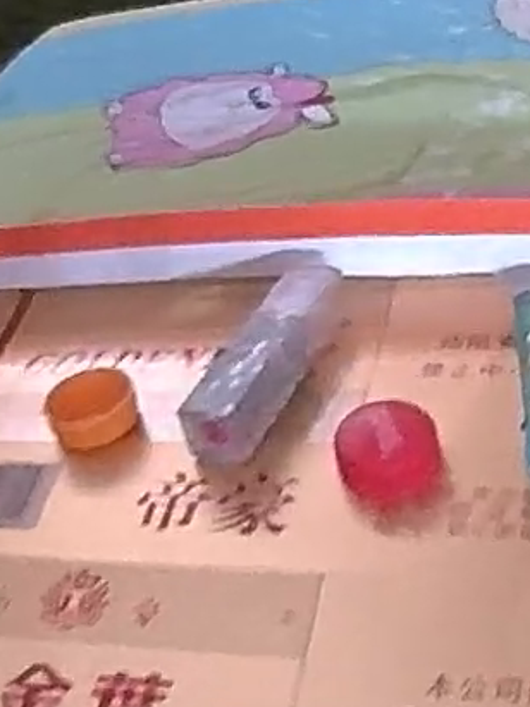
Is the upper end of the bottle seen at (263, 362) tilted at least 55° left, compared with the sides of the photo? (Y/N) N
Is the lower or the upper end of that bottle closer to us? the lower end
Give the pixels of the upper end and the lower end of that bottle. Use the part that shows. (329, 266) and (198, 459)
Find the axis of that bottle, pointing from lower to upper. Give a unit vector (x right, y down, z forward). x=0.44, y=-0.65, z=0.62
